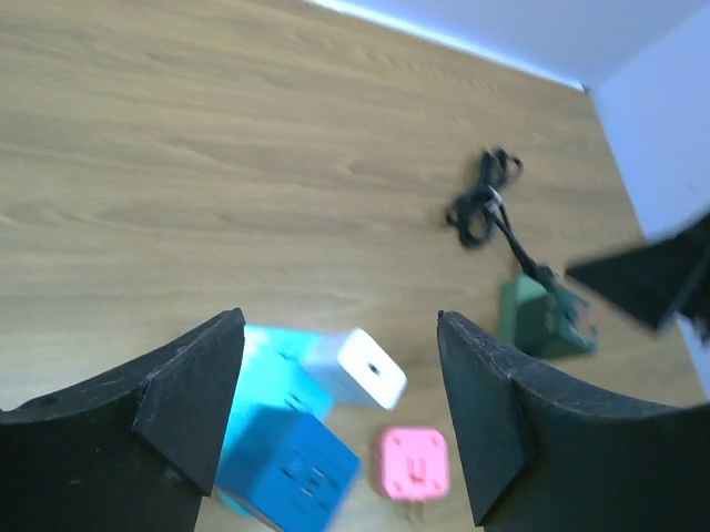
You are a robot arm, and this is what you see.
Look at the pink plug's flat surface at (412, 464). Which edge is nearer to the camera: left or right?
The left edge.
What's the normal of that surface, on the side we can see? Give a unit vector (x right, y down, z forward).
[0.45, -0.35, -0.83]
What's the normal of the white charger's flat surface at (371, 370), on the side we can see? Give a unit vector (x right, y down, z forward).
[0.57, -0.21, -0.79]
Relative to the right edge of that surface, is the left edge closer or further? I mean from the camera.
Closer.
